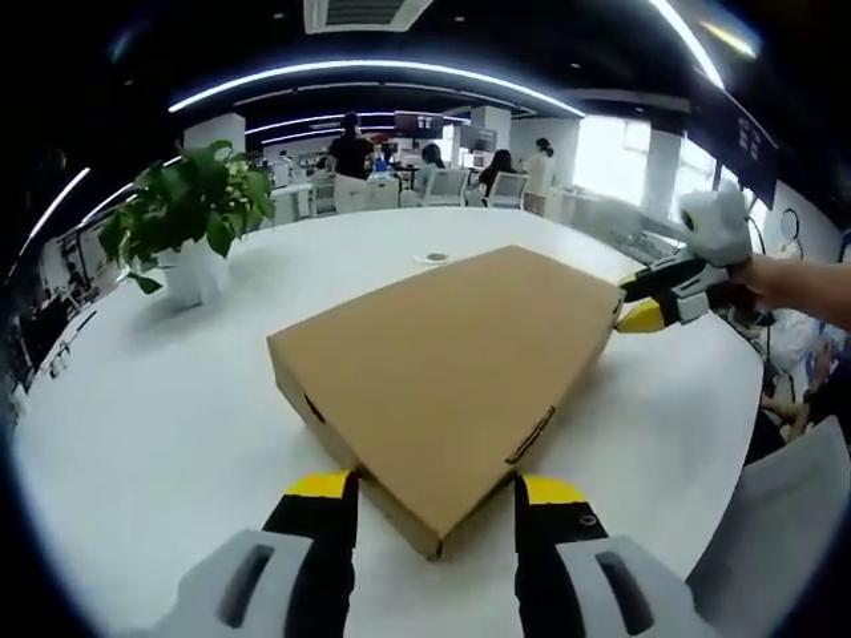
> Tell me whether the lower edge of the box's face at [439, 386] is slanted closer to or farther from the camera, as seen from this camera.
closer
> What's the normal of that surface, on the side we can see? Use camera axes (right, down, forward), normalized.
[0.04, -0.83, -0.56]
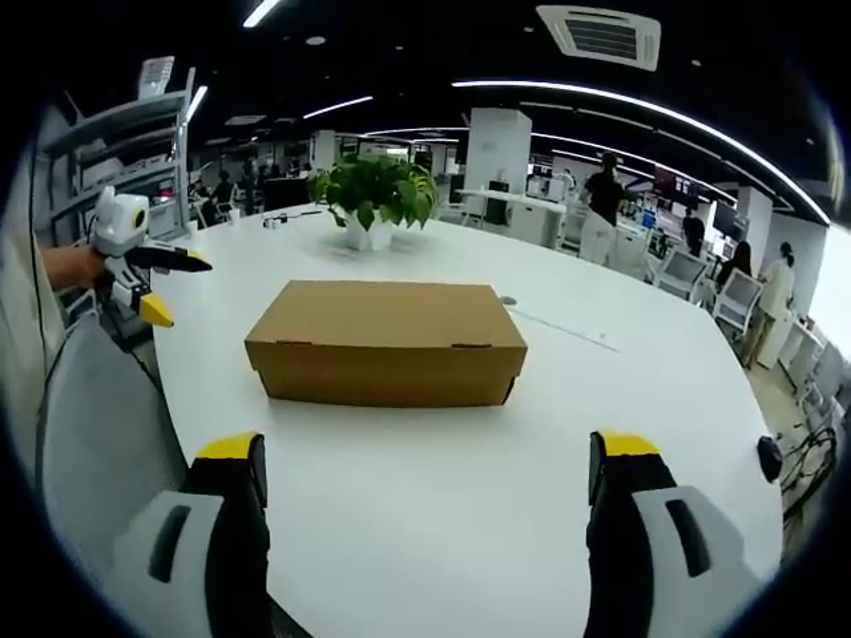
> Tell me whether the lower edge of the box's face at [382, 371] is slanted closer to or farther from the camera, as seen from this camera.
farther
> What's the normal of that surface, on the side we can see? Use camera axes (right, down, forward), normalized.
[0.05, 0.55, -0.83]
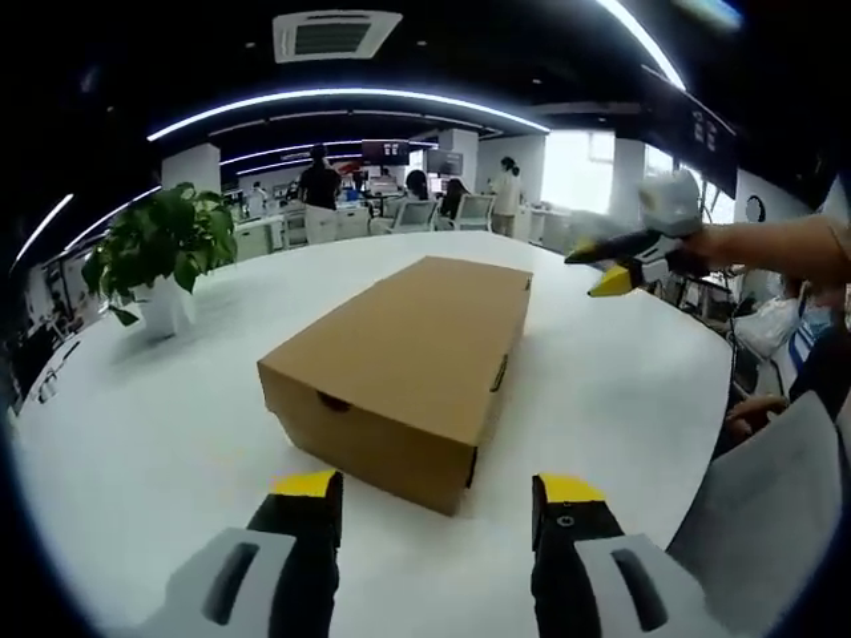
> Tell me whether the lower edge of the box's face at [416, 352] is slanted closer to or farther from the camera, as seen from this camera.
closer
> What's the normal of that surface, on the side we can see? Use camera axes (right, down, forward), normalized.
[0.01, -0.89, -0.45]
